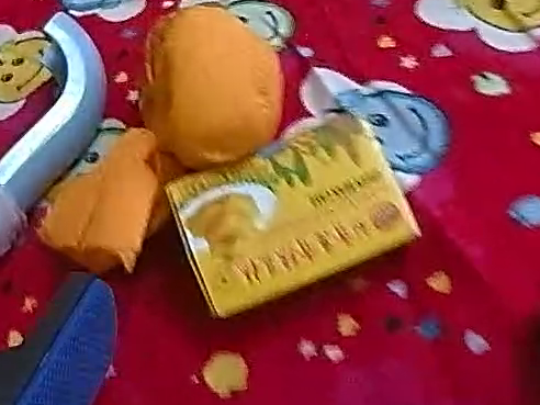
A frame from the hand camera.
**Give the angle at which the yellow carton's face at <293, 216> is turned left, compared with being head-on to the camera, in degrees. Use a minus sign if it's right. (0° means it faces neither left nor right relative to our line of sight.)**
3

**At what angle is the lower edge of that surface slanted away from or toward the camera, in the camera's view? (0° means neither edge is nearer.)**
9° toward the camera.

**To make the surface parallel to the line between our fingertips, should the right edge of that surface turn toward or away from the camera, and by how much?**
0°.

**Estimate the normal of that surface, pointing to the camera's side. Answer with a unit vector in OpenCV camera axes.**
(-0.09, -0.17, -0.98)

